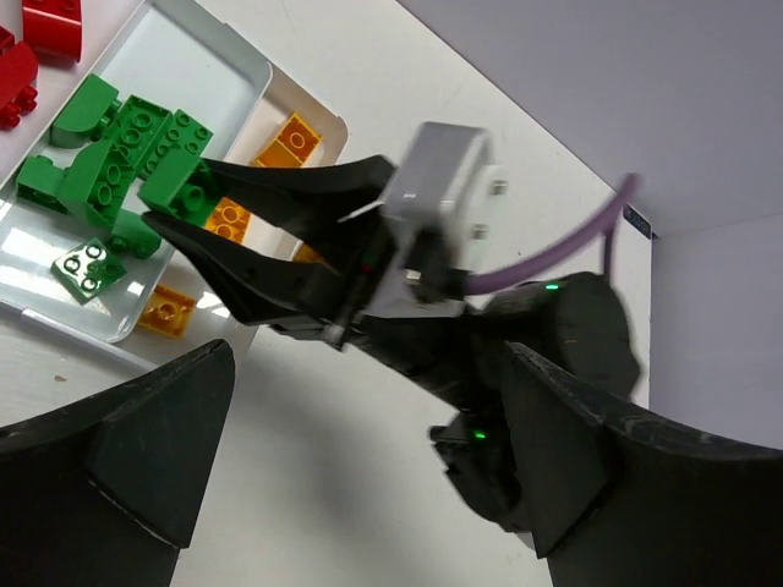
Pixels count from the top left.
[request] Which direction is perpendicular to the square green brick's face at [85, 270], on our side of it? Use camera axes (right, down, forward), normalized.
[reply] x=0.63, y=-0.07, z=-0.77
